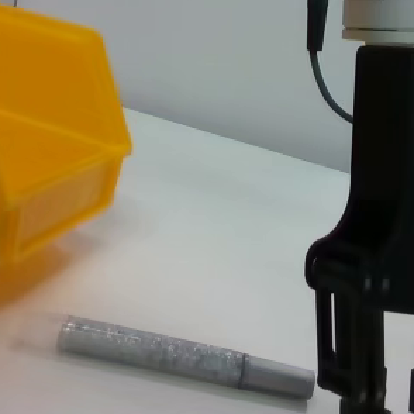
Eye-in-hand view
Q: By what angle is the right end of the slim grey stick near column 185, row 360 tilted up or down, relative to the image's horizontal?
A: down by 13 degrees
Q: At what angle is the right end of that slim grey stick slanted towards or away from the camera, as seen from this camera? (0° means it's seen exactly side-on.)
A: away from the camera by 5 degrees
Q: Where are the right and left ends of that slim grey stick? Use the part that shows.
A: column 314, row 389 and column 58, row 332
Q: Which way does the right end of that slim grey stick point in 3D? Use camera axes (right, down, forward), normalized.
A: x=0.97, y=0.22, z=0.07
